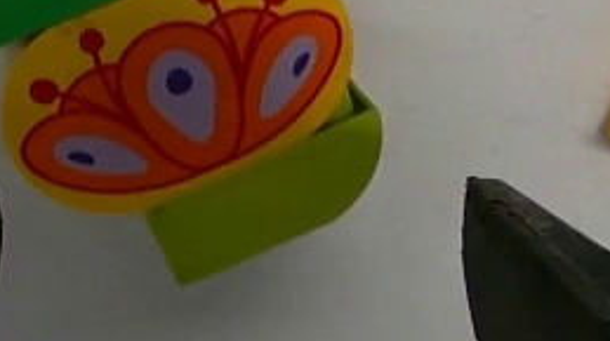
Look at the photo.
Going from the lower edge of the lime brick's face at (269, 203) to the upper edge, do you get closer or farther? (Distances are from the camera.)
Closer
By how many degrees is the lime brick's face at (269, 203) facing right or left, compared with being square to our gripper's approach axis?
Right by 15°
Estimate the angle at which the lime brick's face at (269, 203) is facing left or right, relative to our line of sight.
Right by 15°
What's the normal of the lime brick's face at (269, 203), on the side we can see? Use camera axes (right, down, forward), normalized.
(0.26, 0.44, -0.86)
